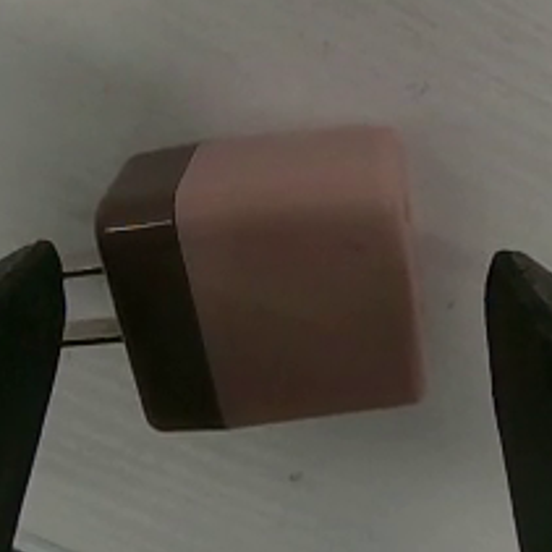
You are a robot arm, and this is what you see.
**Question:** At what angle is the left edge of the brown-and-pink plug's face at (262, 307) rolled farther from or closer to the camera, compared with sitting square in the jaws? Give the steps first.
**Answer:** Normal (right, down, forward): x=-0.10, y=0.47, z=-0.87
Line between the fingertips: x=1.00, y=0.01, z=-0.04
Result: Farther from the camera by 4 deg

